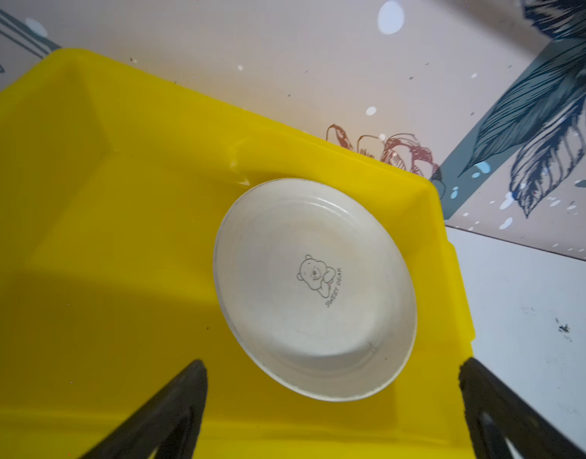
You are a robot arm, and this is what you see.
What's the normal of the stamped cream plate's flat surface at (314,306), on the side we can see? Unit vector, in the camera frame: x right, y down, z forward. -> [0.33, -0.55, -0.77]
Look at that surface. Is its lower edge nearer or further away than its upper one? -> nearer
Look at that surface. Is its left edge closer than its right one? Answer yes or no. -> yes
